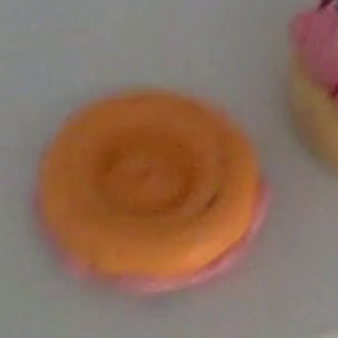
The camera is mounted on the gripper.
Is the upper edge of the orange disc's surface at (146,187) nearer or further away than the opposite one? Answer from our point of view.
Further away.
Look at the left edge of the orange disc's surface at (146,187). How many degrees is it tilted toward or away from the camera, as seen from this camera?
2° away from the camera.
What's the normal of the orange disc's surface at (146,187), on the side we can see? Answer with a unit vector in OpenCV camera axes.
x=-0.01, y=-0.54, z=-0.84
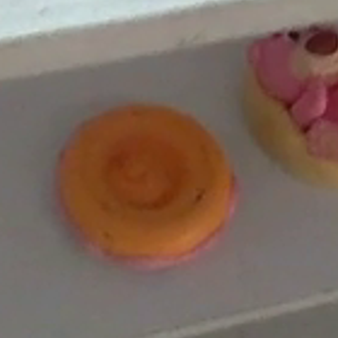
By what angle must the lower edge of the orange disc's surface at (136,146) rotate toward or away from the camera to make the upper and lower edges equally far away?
Turn it 30° away from the camera.
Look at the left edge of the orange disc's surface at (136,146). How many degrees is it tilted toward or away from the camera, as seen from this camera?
3° toward the camera.
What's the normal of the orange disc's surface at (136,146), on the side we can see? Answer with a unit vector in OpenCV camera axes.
x=0.08, y=-0.47, z=-0.88
